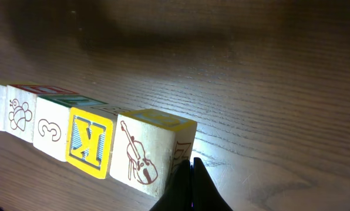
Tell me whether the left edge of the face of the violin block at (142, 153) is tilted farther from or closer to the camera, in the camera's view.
farther from the camera
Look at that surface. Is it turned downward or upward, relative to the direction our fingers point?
upward
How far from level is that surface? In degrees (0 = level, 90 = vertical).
13 degrees
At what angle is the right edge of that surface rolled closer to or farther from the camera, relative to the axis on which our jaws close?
18 degrees closer to the camera
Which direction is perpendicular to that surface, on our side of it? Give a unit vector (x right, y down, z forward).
(-0.37, 0.05, -0.93)
